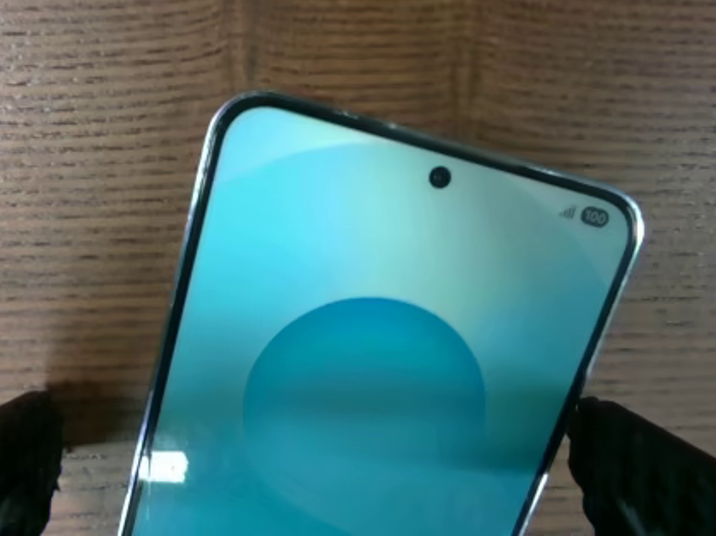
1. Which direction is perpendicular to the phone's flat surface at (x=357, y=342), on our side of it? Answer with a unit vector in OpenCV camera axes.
x=0.09, y=0.24, z=-0.97
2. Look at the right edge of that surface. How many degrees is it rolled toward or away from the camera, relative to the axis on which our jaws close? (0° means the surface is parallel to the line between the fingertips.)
away from the camera by 2 degrees
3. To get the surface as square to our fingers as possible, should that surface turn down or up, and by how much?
turn it down by 16 degrees
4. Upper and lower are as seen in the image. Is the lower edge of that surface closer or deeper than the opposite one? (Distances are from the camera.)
deeper
